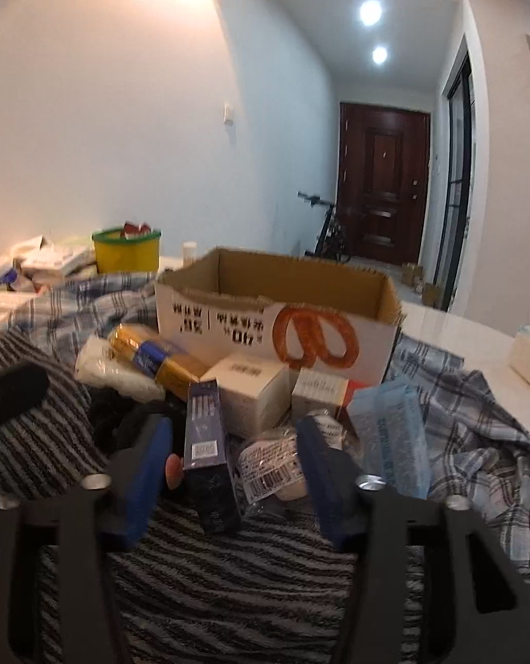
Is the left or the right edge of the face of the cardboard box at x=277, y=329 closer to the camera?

right

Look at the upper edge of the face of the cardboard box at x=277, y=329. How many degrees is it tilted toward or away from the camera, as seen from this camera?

24 degrees toward

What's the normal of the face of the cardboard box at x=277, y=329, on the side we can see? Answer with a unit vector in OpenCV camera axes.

(-0.35, 0.40, -0.85)

